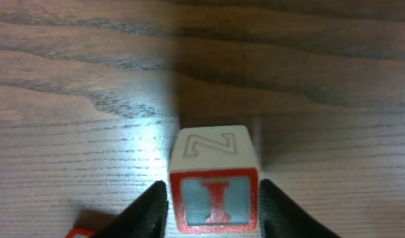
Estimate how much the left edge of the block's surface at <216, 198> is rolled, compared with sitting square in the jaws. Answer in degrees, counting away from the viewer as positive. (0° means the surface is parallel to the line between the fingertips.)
0
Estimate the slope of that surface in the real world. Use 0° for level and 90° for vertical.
7°
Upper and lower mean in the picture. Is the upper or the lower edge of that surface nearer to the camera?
upper
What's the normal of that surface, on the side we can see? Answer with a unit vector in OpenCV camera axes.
[-0.04, 0.28, -0.96]
